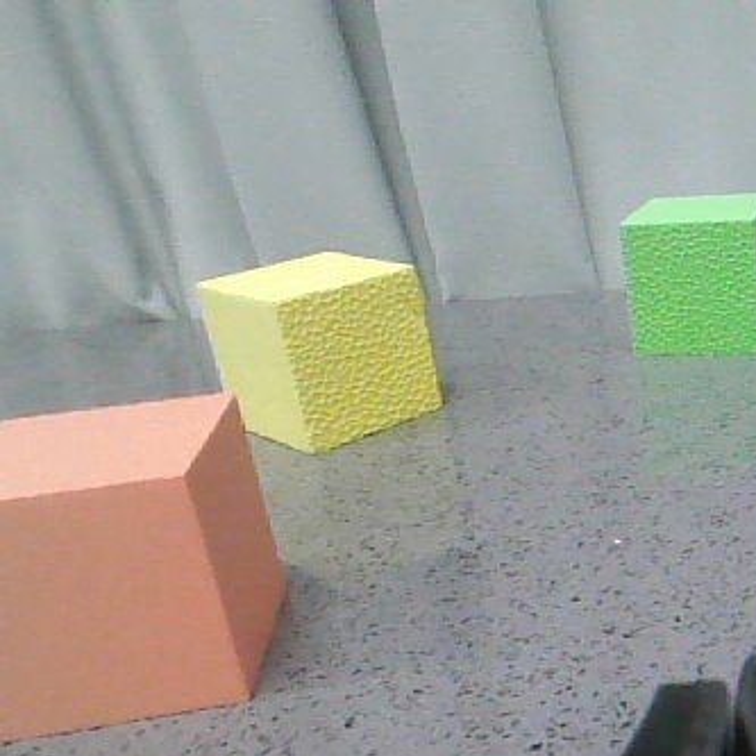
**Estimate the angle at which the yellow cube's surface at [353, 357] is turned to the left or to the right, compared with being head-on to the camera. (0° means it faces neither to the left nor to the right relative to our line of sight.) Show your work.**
Normal (right, down, forward): x=0.53, y=0.17, z=-0.83
Result: right by 31°

